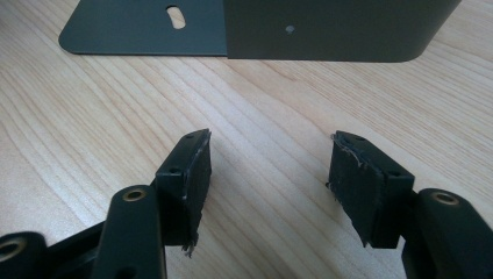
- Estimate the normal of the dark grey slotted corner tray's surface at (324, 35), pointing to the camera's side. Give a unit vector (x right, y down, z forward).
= x=-0.01, y=0.86, z=-0.51
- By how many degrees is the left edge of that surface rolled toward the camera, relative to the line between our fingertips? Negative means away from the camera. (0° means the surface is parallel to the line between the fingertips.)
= -1
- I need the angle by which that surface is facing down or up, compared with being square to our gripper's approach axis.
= 41° down
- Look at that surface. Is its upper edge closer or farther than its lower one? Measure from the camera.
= Closer
